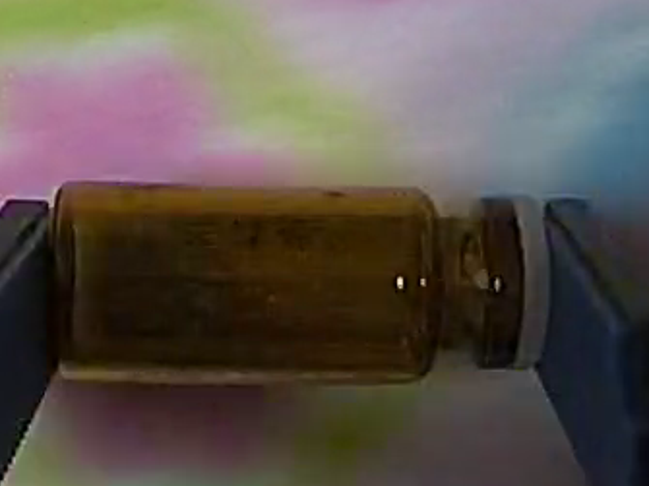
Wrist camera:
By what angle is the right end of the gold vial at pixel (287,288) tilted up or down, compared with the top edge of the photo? 3 degrees up
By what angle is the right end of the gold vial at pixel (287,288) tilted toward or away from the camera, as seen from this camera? 3 degrees away from the camera
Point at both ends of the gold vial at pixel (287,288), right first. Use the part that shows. (522,272) and (53,297)
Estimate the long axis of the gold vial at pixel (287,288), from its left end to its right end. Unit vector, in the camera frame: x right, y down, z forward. [1.00, -0.06, 0.07]
